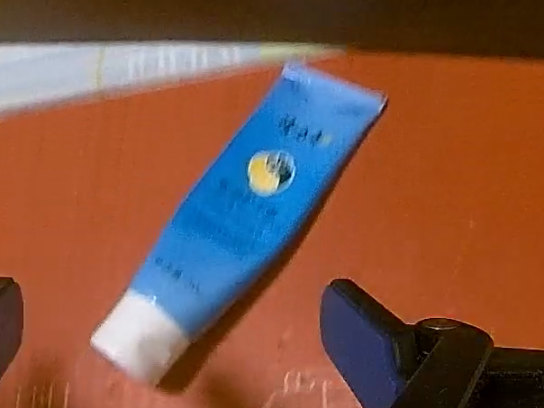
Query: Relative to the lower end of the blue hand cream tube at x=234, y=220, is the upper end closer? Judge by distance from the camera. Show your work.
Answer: Ends: upper x=344, y=67; lower x=120, y=369
Axis, lower to upper (right, down, forward): (0.52, -0.72, 0.46)
Result: No.
